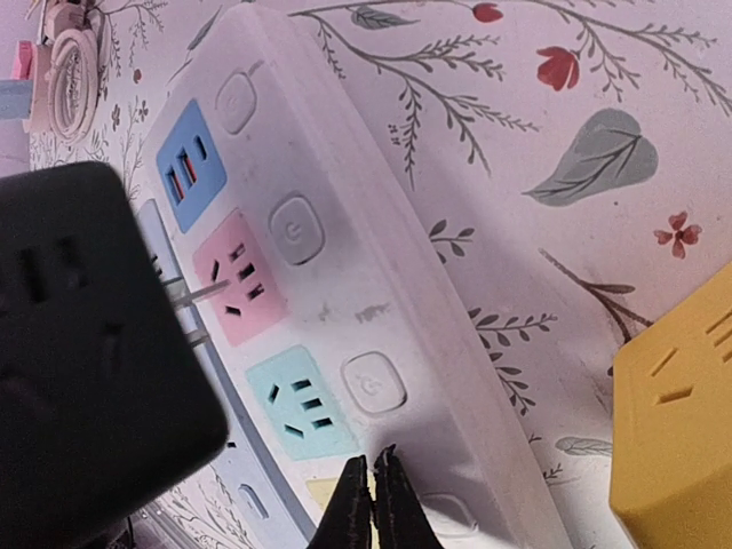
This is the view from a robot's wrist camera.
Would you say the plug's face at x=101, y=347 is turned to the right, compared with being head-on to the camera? yep
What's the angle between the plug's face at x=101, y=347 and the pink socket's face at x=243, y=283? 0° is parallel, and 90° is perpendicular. 88°
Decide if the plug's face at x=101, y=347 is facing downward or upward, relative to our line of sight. up
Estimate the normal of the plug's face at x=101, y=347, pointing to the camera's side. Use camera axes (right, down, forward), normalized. [0.70, -0.37, -0.62]
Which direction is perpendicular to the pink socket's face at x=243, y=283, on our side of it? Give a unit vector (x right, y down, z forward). [-0.55, 0.22, -0.81]
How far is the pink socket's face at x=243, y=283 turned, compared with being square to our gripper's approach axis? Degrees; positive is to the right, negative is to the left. -33
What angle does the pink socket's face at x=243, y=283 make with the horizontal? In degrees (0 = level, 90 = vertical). 1°
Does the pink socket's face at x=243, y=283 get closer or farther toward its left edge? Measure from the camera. farther
